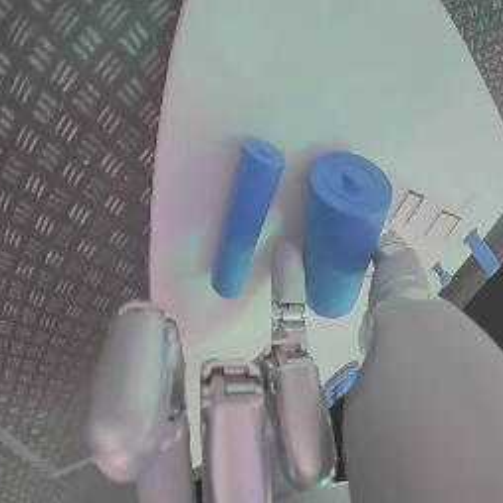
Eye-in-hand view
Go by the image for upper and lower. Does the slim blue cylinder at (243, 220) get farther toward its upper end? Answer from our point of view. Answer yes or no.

no

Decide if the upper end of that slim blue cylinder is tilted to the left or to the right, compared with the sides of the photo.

to the right

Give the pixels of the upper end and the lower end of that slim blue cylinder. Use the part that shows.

(267, 143) and (223, 297)

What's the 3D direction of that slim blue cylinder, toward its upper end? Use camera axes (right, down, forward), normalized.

x=0.29, y=-0.75, z=-0.60

